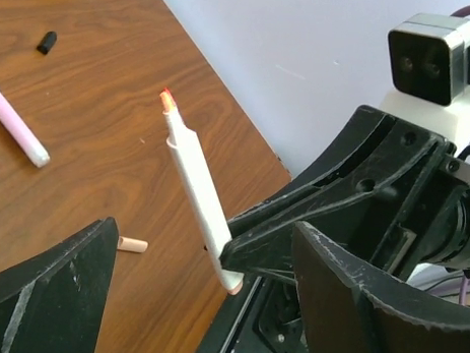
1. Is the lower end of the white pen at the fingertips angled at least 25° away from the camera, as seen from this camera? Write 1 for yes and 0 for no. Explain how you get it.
Ends: lower (232, 294); upper (168, 90)
Axis, upper to lower (right, down, forward): [0.21, 0.83, 0.51]
Result: 1
